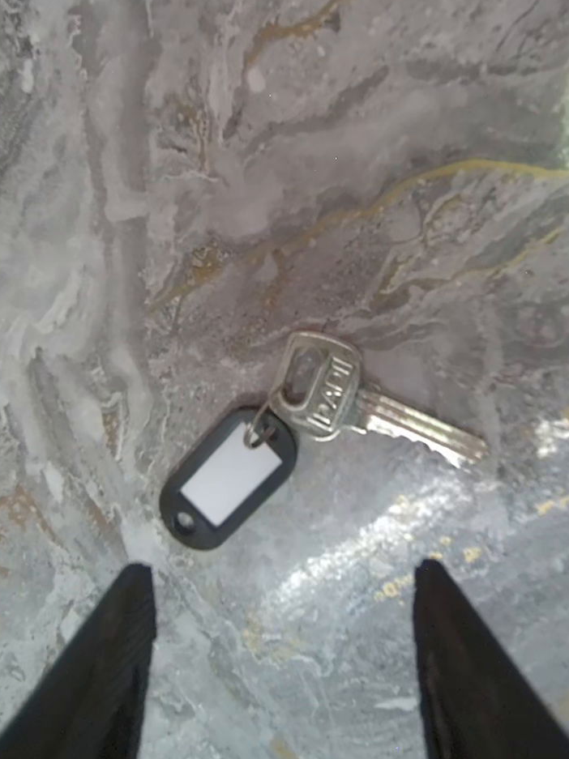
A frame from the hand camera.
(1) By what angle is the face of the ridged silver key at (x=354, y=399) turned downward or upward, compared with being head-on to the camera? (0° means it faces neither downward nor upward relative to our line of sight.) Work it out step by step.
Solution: Normal (right, down, forward): x=-0.25, y=0.33, z=-0.91
Result: 21° down
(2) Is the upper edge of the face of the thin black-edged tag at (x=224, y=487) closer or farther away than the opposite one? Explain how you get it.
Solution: Normal (right, down, forward): x=-0.25, y=0.34, z=-0.91
Result: closer
